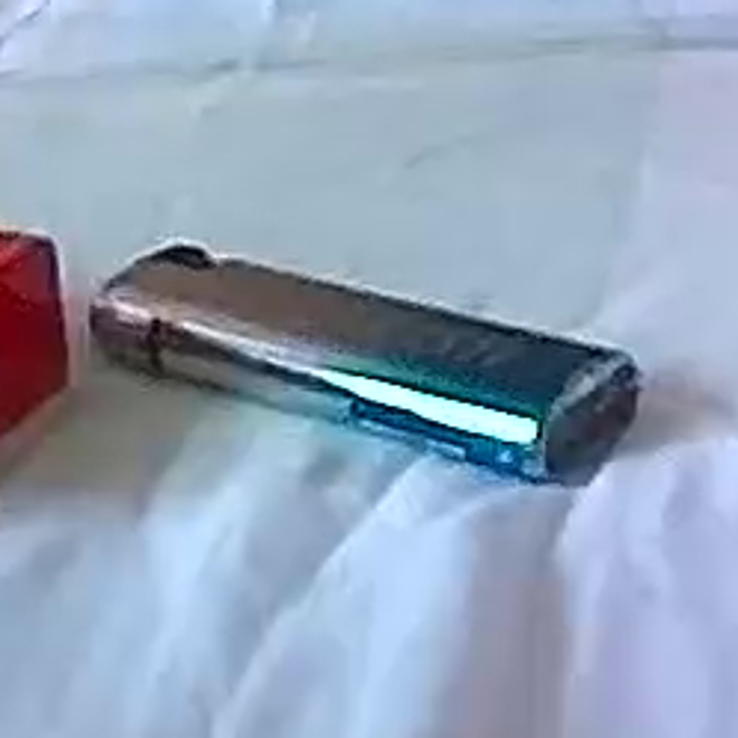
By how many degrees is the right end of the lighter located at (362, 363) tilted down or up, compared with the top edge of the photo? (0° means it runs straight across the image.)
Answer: Down by 15 degrees
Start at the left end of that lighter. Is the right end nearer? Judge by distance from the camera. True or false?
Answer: True
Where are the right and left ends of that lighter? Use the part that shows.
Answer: (630, 435) and (94, 291)
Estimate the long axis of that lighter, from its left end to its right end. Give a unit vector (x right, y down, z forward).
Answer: [0.78, 0.21, -0.59]
